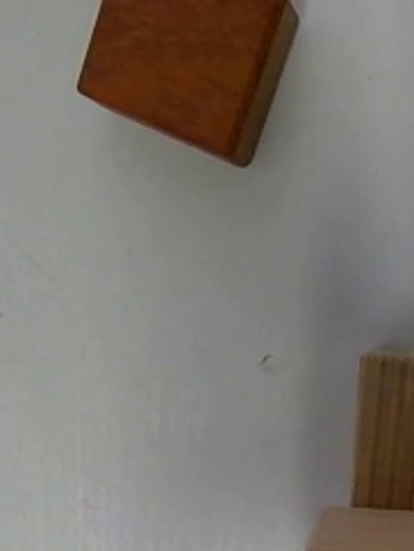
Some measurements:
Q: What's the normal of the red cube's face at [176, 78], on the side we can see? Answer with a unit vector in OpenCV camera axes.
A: [-0.25, -0.03, -0.97]
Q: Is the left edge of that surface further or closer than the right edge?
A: further
